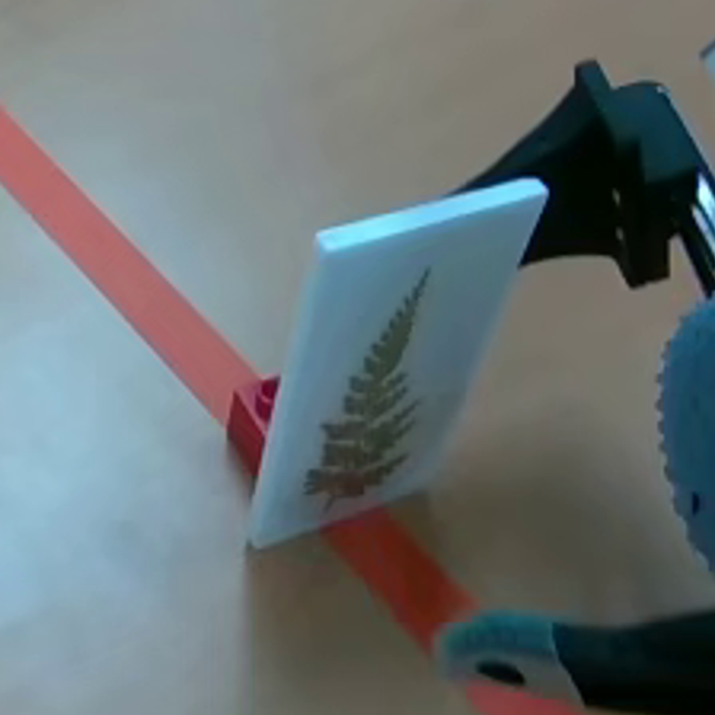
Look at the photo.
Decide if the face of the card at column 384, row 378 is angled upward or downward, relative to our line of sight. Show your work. Normal (right, down, forward): [0.47, 0.71, -0.52]
Result: down
